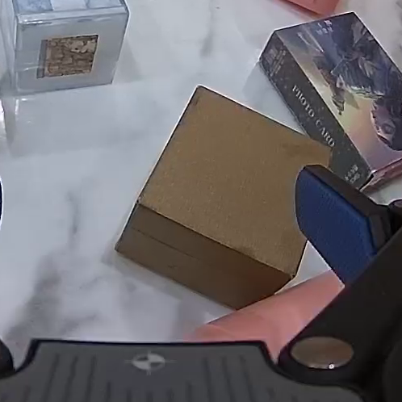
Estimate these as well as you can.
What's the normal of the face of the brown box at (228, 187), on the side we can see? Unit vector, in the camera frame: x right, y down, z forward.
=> (0.27, -0.44, -0.85)
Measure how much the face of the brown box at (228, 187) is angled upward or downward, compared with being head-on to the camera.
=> Up by 29°
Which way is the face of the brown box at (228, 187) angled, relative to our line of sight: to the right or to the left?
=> Right
